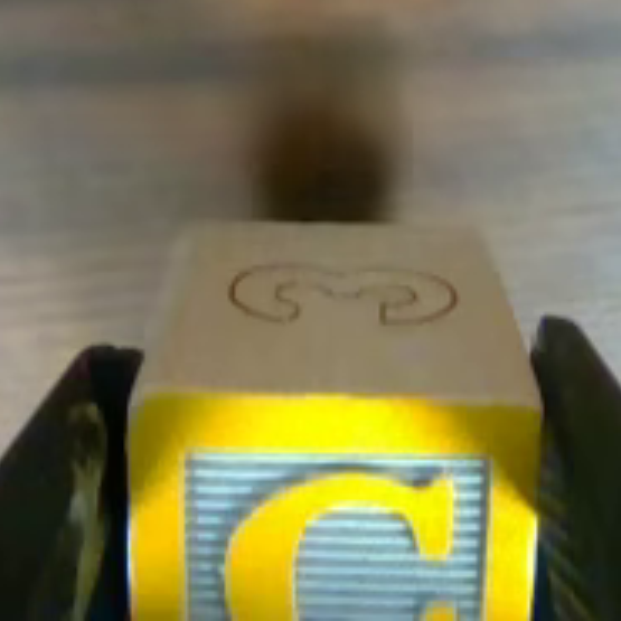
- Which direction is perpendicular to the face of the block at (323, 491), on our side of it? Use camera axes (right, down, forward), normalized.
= (-0.01, 0.46, -0.89)
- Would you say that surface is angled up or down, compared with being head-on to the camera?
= down
